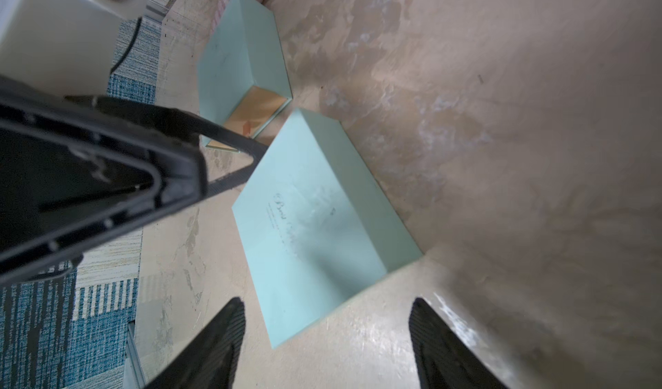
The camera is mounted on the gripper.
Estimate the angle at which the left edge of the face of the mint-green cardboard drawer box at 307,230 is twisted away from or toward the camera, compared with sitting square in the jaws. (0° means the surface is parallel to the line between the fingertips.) Away from the camera by 42 deg
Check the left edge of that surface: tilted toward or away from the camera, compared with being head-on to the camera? Away from the camera
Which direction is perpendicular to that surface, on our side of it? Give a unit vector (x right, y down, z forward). [-0.66, 0.00, -0.75]
